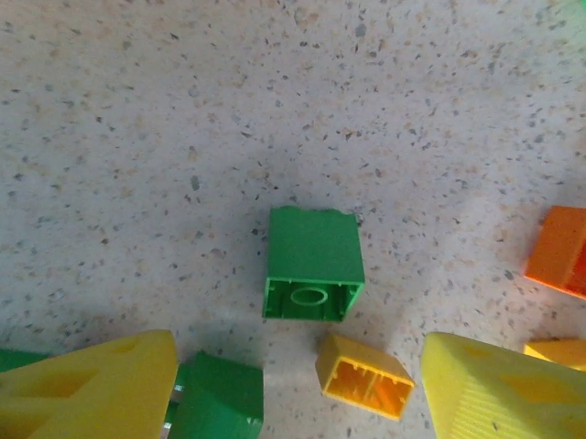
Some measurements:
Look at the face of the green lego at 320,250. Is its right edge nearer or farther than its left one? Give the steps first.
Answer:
Normal (right, down, forward): (0.10, -0.68, -0.73)
Result: Farther
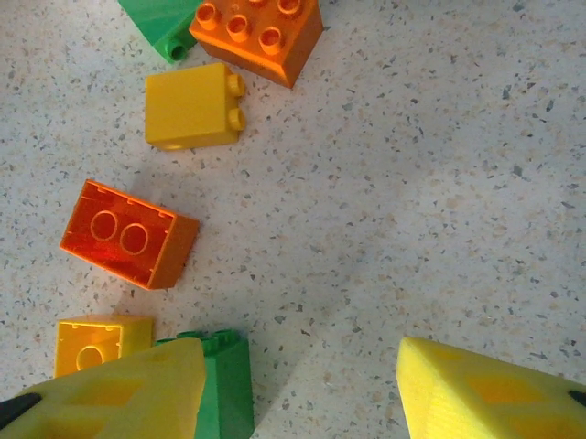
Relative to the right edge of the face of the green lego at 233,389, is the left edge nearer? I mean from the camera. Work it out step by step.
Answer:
Normal (right, down, forward): (0.97, -0.12, -0.23)
Result: Yes
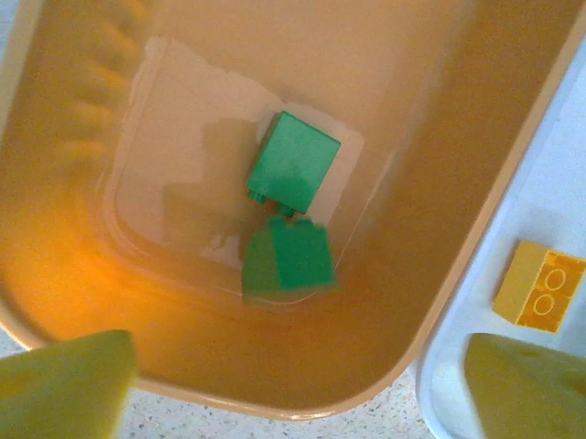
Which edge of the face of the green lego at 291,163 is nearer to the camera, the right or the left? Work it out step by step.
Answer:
Normal (right, down, forward): (0.21, 0.25, -0.95)
Result: Left
